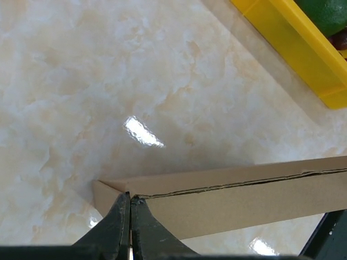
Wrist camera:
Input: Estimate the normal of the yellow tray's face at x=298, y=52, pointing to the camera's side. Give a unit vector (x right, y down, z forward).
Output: (-0.65, 0.73, -0.21)
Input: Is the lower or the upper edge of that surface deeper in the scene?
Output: Lower.
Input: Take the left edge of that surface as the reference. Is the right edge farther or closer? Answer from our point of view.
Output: Closer.
